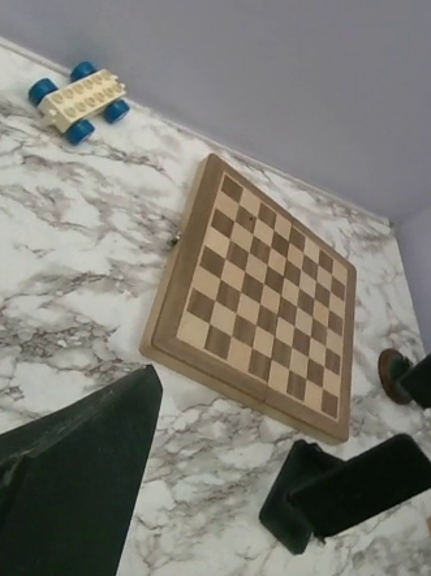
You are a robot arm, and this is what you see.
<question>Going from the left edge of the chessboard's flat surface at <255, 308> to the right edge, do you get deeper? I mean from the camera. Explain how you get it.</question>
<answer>Normal (right, down, forward): [0.60, -0.38, -0.71]
Result: yep</answer>
